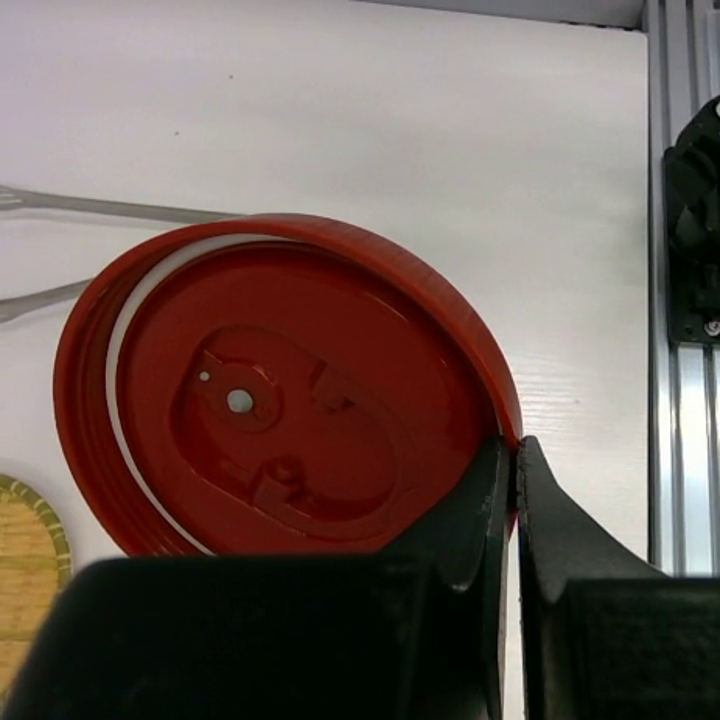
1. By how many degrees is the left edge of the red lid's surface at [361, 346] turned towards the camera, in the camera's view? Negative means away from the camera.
-21
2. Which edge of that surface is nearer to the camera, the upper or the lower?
the upper edge
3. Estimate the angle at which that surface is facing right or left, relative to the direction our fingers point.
left by 7°
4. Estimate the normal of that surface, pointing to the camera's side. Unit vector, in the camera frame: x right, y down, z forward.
x=-0.34, y=0.37, z=-0.87
